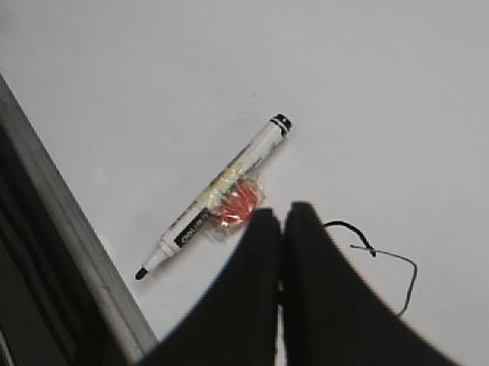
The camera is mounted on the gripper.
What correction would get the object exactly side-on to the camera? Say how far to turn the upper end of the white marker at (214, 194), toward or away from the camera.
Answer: Turn it 7 deg toward the camera
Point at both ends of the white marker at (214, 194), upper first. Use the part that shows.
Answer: (286, 117) and (137, 279)
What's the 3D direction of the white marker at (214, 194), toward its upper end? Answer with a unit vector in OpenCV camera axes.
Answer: [0.67, -0.73, 0.16]
